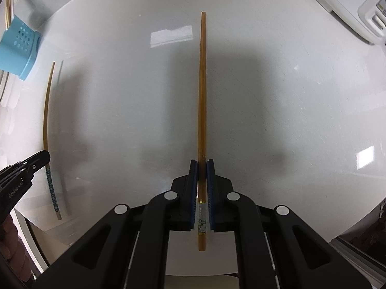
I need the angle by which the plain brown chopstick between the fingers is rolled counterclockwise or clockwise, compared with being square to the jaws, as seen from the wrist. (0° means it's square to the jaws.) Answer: 0 degrees
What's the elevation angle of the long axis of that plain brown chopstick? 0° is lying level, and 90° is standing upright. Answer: 6 degrees
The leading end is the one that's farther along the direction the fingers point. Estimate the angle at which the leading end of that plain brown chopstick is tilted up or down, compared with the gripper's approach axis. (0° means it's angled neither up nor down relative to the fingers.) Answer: up by 63 degrees
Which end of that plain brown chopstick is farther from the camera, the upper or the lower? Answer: upper
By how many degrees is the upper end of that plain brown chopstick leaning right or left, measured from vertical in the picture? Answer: 0 degrees
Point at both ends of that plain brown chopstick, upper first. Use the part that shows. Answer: column 203, row 11 and column 202, row 251
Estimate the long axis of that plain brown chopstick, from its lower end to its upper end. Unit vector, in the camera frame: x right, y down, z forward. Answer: x=0.01, y=-0.99, z=0.10
